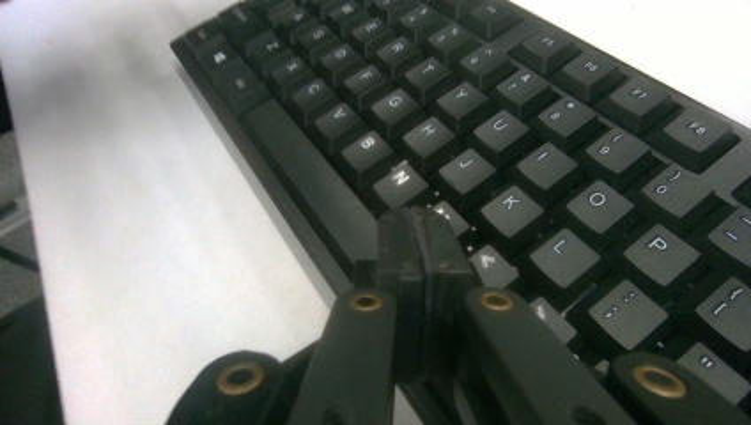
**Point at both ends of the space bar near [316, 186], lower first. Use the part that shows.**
[372, 259] and [256, 108]

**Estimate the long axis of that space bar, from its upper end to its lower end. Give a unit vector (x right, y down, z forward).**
(0.56, 0.67, -0.49)

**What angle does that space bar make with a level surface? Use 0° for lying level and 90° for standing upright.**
1°

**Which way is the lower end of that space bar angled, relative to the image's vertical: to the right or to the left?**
Right

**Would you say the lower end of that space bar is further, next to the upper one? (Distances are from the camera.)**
No

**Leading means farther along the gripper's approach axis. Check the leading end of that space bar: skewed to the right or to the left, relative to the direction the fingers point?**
Left

